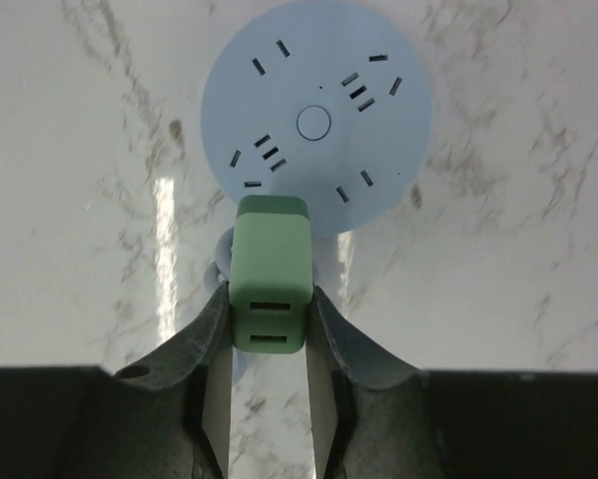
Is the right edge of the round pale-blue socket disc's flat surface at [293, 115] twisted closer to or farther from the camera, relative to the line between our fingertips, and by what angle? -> closer to the camera by 4 degrees
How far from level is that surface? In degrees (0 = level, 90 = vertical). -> 1 degree
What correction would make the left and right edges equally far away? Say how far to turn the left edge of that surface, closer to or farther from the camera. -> turn it closer to the camera by 2 degrees
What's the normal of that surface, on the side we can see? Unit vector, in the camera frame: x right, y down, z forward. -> (-0.02, 0.20, -0.98)
